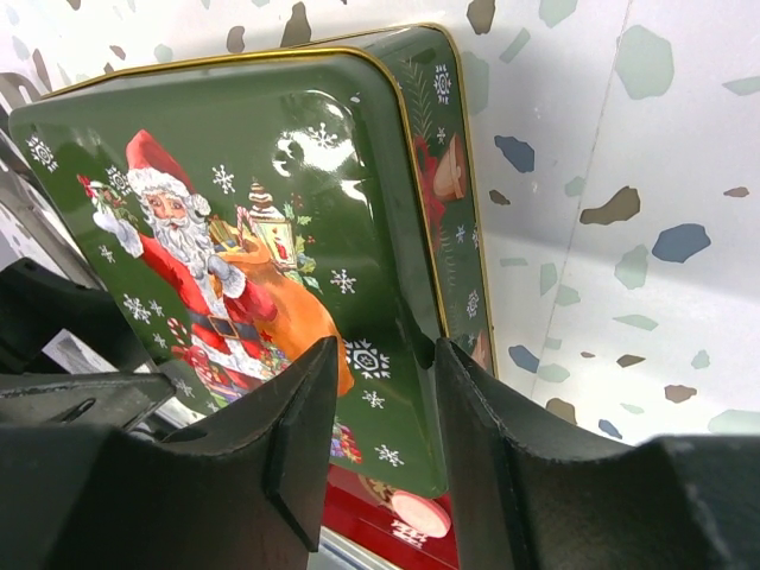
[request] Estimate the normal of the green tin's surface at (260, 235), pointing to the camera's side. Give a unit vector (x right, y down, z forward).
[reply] [-0.47, 0.54, -0.69]
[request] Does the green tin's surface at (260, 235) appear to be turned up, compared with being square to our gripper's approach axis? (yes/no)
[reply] yes
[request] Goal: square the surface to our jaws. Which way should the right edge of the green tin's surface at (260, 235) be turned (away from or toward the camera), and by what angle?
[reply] turn it away from the camera by 27°
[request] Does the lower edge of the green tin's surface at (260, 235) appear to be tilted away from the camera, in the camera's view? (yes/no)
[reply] yes
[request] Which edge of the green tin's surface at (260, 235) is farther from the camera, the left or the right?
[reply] the left edge
